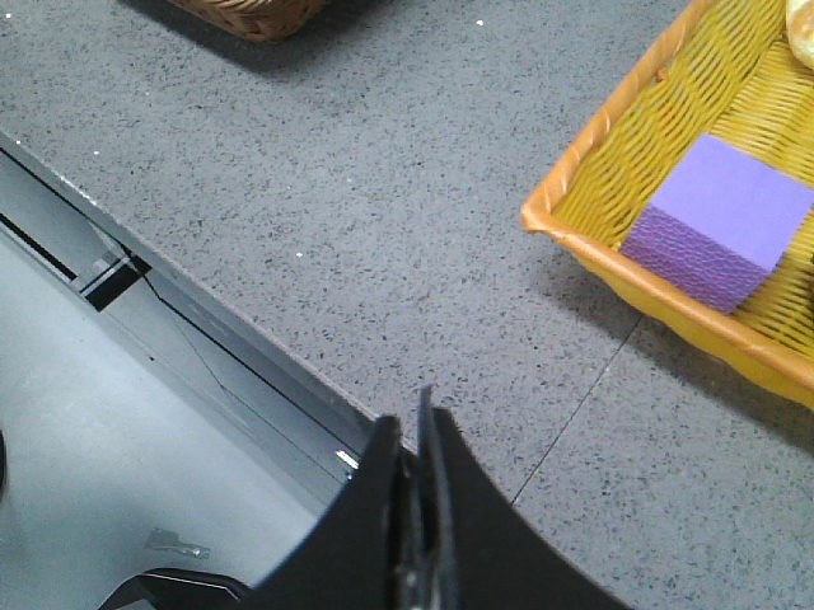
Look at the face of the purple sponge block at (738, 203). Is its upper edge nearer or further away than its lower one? Further away.
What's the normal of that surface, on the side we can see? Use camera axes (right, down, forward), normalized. x=0.05, y=-0.48, z=-0.88
